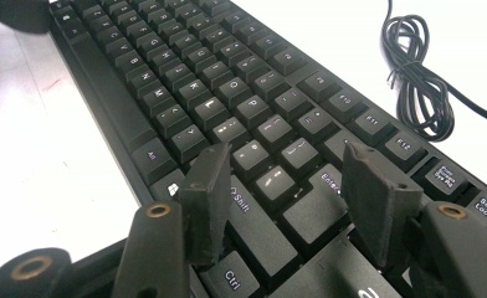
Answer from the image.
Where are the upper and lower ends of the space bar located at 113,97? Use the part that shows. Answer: 79,40 and 143,145
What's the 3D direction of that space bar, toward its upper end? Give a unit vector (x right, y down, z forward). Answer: (-0.57, -0.65, 0.51)
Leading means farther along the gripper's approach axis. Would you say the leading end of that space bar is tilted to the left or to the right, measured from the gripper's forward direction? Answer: left
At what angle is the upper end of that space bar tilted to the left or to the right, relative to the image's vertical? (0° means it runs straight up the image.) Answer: left by 32°
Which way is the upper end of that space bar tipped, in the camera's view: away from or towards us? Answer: away
